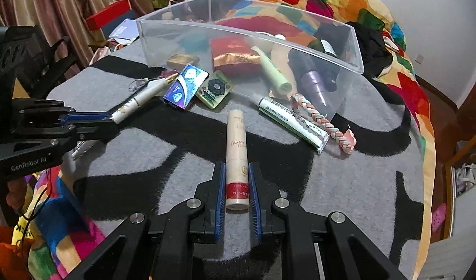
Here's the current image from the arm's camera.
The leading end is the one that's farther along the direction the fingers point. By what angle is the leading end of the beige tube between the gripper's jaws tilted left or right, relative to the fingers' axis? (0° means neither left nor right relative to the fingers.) 1 degree left
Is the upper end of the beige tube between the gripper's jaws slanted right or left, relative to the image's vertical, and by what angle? 1 degree left
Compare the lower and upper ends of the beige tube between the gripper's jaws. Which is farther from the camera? the upper end
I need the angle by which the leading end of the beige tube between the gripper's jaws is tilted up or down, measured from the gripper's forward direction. 34 degrees up
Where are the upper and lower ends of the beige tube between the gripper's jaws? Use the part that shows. x=235, y=109 and x=237, y=211
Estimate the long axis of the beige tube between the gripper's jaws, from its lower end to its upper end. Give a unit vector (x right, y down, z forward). (-0.02, -0.81, 0.58)
